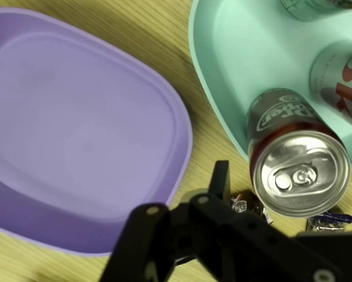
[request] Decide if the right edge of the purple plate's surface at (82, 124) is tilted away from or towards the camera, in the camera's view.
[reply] Towards
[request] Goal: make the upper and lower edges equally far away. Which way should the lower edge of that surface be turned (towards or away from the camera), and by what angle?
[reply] Turn it 19 deg towards the camera
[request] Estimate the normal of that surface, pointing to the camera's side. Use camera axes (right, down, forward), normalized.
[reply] x=-0.17, y=0.34, z=-0.93
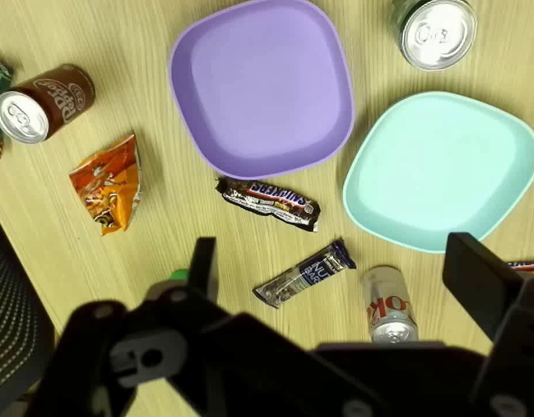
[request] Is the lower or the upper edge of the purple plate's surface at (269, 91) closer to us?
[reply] Upper
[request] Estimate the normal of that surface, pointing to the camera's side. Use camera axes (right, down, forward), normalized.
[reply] x=-0.12, y=0.51, z=-0.85
